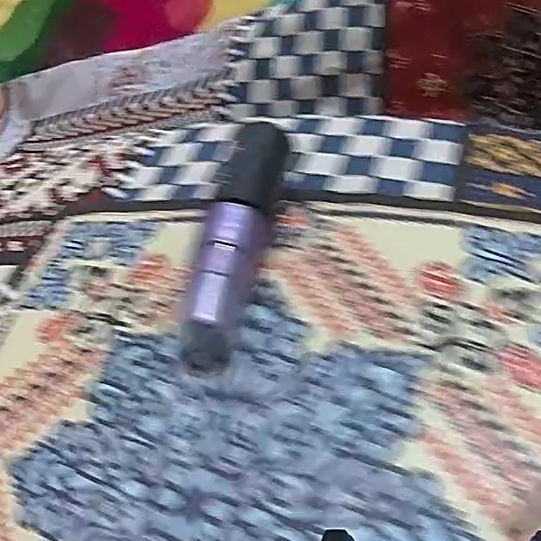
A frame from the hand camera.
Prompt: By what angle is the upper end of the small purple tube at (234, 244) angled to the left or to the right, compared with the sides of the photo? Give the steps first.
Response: Ends: upper (274, 123); lower (202, 368)
Result: 16° right

